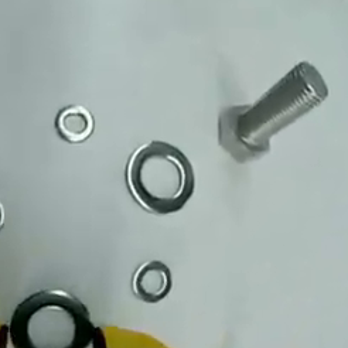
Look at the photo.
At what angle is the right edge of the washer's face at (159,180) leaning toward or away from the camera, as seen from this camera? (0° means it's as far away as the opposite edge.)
away from the camera by 22 degrees

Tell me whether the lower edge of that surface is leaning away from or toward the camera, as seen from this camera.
toward the camera

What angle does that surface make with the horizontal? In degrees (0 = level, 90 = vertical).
1 degree

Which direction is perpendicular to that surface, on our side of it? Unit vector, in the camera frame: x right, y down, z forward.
[0.41, -0.29, -0.86]

